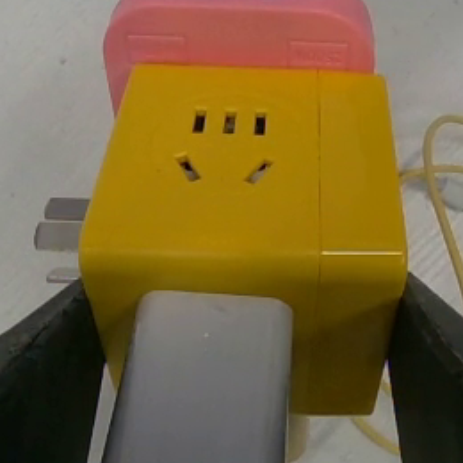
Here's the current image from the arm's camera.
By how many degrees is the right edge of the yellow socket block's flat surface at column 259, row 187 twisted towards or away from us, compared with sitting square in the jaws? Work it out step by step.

Normal (right, down, forward): (-0.04, -0.63, -0.77)
Line between the fingertips: (1.00, 0.01, -0.07)
Result: 0°

